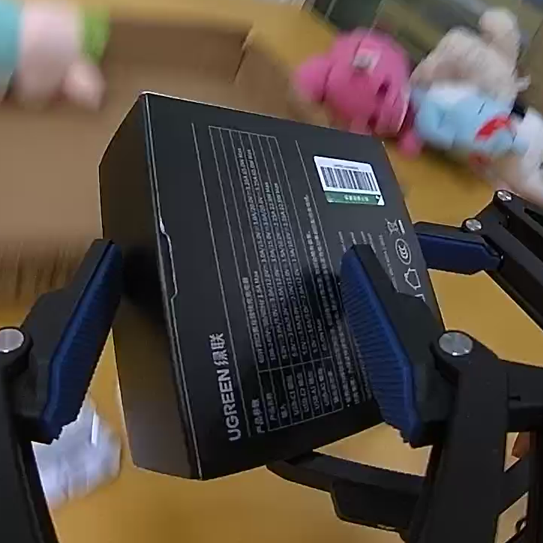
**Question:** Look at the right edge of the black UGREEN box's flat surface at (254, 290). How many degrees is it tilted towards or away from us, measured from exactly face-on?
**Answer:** 31 deg away from us

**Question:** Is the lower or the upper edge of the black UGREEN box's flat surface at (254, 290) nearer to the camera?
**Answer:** the lower edge

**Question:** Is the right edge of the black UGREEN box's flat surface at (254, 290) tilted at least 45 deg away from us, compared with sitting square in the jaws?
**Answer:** no

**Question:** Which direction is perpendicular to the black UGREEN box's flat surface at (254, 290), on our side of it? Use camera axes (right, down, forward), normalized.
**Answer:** (0.54, -0.27, -0.80)

